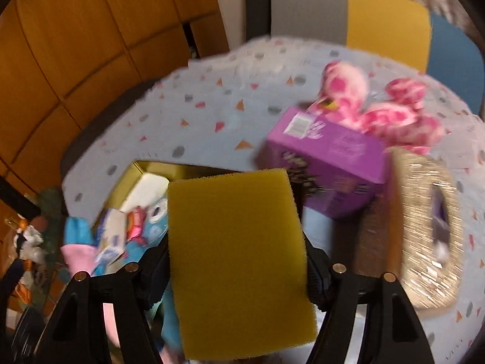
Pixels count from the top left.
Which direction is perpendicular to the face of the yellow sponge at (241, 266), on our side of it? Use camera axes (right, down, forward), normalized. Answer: (-0.05, -0.40, -0.92)
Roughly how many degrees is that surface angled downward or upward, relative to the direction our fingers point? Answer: 39° up.
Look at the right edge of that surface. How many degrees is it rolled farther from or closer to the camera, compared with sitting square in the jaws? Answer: 6° closer.
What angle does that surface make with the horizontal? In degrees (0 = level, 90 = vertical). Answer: 11°.
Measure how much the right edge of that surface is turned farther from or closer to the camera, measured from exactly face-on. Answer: 3° closer.
